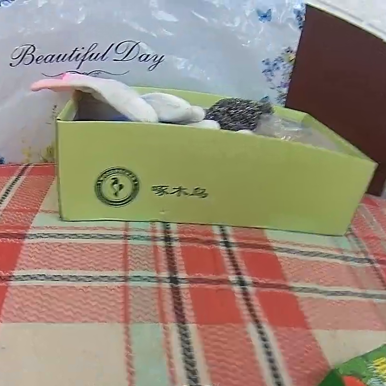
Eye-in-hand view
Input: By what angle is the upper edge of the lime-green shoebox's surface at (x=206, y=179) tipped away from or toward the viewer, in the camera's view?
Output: 27° toward
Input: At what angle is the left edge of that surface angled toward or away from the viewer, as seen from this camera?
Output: 13° toward
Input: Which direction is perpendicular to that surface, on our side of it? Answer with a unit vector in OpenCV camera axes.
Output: x=0.17, y=0.47, z=-0.86
